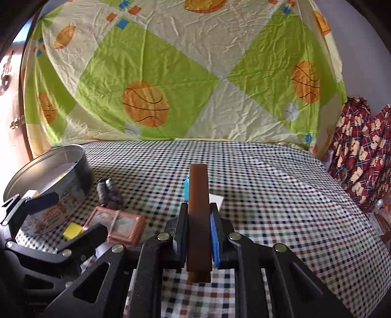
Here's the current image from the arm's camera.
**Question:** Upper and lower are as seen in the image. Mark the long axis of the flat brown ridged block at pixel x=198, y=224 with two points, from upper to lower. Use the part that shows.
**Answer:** x=197, y=163 and x=199, y=283

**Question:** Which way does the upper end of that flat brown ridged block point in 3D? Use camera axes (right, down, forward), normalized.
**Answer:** x=0.00, y=-0.66, z=0.76

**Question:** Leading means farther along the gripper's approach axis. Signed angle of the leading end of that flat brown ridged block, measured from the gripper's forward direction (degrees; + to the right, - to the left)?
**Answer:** -1

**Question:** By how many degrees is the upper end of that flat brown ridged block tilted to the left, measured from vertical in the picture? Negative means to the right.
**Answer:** 1

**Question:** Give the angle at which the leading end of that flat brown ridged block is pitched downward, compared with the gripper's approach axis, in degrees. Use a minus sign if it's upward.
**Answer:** -30

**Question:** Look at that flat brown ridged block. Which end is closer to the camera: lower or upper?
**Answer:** Lower.

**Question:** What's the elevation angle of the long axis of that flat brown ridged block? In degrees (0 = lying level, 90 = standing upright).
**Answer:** 15°.

